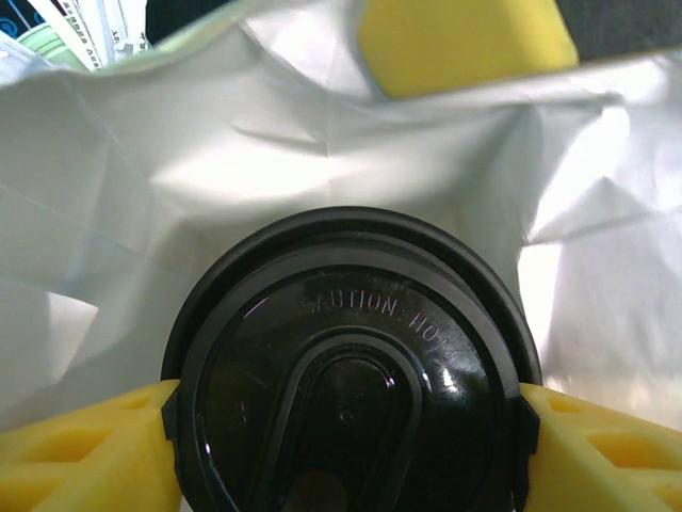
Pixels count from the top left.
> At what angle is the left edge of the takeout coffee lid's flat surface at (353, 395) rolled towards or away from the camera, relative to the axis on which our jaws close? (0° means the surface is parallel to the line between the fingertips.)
Towards by 1 degree.
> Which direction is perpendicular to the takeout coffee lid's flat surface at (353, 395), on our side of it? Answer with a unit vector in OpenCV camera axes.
(-0.01, -0.06, -1.00)
